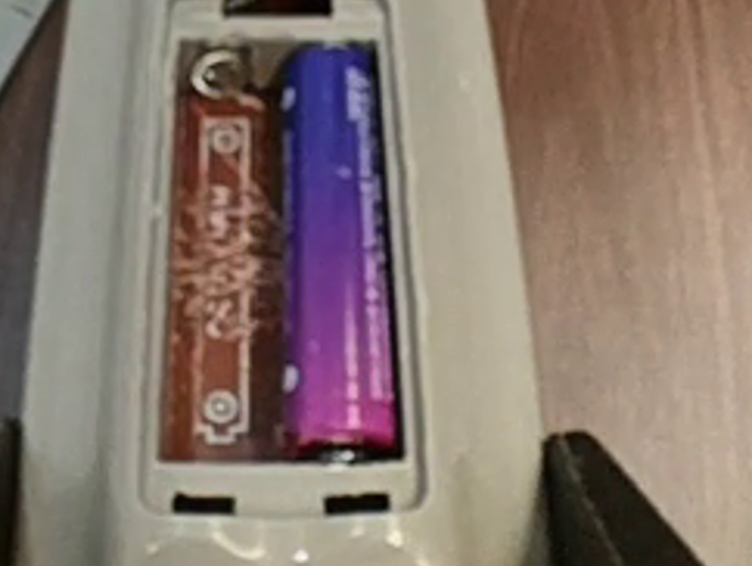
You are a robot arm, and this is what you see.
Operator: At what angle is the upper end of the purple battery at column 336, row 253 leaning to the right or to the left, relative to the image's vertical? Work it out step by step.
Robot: Ends: upper column 325, row 47; lower column 347, row 459
Result: To the left by 3 degrees
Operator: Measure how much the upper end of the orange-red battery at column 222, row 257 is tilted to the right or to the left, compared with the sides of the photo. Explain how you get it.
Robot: Ends: upper column 227, row 51; lower column 219, row 462
Result: To the right by 1 degree
